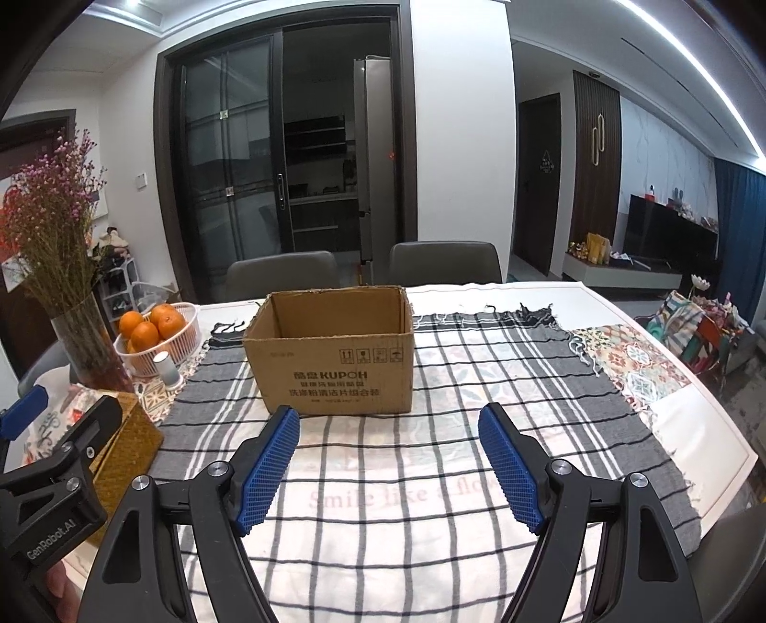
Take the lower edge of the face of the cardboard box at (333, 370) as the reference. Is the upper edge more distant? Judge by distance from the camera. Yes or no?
No.
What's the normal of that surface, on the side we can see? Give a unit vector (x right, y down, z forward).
(0.01, 0.49, -0.87)
